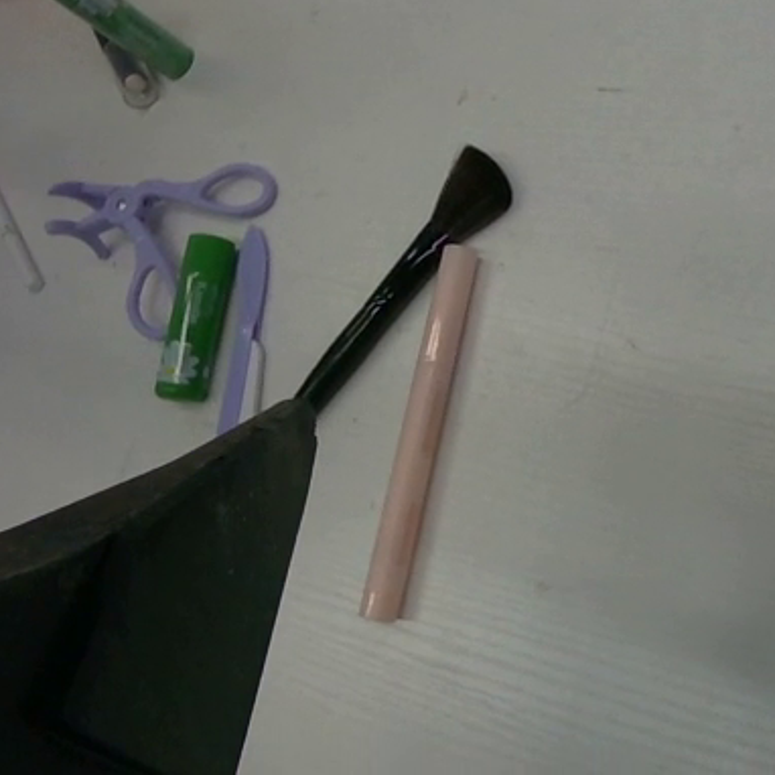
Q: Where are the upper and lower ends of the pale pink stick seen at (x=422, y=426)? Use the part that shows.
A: (x=462, y=246) and (x=380, y=621)
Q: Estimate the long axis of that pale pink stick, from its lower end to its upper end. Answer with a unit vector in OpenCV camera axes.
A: [0.21, -0.97, 0.08]
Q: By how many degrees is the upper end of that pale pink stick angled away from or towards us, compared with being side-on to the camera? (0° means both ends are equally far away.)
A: Away by 3°
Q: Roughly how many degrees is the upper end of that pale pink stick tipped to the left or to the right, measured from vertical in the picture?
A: Right by 12°
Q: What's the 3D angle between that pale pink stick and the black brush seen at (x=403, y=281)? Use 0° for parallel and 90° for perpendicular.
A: 31°
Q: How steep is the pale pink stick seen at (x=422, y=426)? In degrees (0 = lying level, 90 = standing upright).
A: 1°
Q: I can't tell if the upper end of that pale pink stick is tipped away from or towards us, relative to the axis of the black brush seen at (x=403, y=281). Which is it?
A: Away
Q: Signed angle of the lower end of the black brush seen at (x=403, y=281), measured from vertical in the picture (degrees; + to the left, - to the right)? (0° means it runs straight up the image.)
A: 38
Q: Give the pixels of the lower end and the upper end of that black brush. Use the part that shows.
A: (x=306, y=404) and (x=497, y=163)
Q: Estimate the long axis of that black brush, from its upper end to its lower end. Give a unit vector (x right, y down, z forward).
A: [-0.60, 0.77, 0.22]
